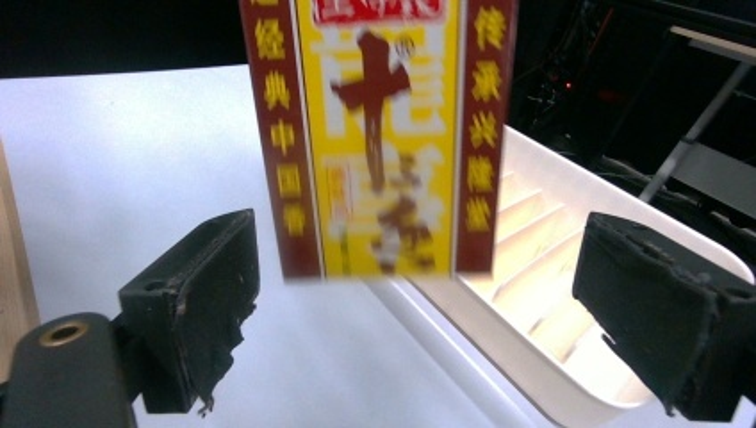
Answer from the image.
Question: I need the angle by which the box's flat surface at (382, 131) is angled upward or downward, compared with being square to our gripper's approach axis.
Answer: 3° down

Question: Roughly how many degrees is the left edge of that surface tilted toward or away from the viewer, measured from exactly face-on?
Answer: 2° toward

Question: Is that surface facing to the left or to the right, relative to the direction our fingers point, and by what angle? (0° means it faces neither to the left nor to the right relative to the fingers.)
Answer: 1° right

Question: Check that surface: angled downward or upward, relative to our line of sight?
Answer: down

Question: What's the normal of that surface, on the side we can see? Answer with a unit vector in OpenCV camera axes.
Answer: [0.02, 0.36, -0.93]

